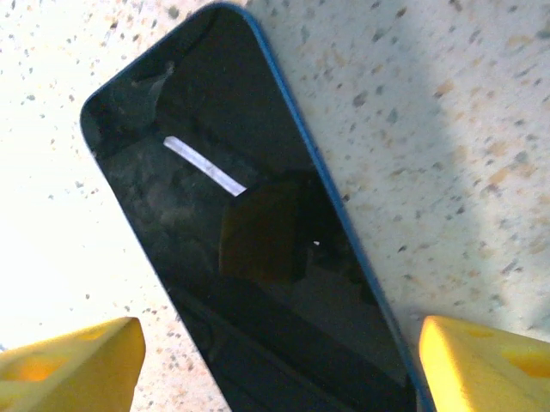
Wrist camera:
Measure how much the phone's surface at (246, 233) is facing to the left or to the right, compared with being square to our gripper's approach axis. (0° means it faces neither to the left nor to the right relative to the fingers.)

to the left by 19°

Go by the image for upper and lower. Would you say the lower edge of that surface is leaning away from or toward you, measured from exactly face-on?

away from me

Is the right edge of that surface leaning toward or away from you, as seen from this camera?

toward me

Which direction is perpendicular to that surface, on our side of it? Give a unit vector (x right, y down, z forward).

x=-0.34, y=0.24, z=-0.91

